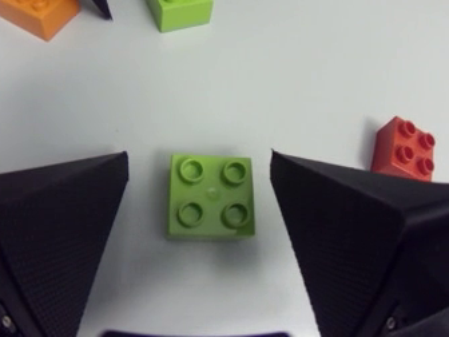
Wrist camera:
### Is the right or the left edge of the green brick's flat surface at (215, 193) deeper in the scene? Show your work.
Normal (right, down, forward): [0.20, -0.33, -0.92]
Result: right

